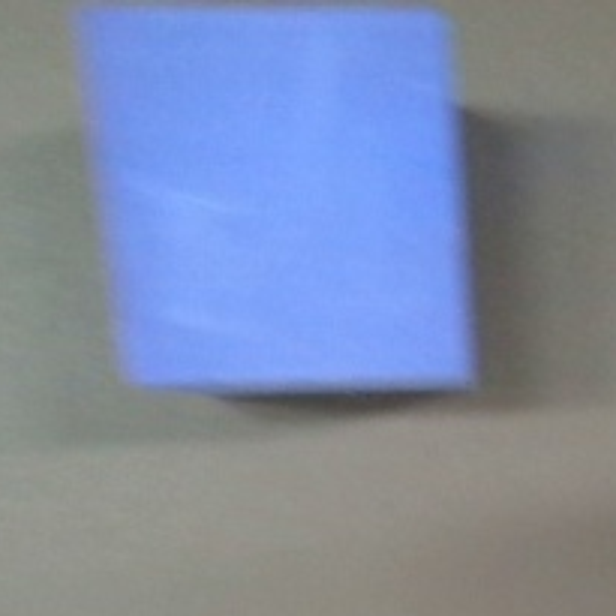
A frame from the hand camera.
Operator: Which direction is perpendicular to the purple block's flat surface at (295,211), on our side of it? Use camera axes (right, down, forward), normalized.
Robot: (-0.13, -0.09, -0.99)
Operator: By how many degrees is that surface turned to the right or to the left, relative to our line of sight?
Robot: 8° to the left.
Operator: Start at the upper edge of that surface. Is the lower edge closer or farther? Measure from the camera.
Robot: Closer.
